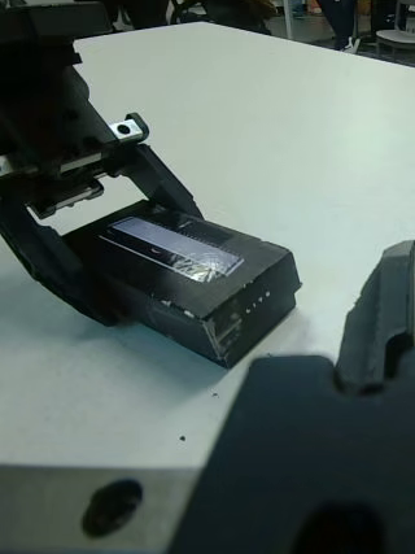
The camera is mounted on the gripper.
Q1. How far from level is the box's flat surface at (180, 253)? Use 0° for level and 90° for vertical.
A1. 6°

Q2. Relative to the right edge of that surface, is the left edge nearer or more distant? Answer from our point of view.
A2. more distant

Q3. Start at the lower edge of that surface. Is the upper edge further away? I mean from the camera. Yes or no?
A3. yes

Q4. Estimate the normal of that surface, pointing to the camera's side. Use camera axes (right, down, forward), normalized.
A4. (-0.34, -0.74, -0.59)

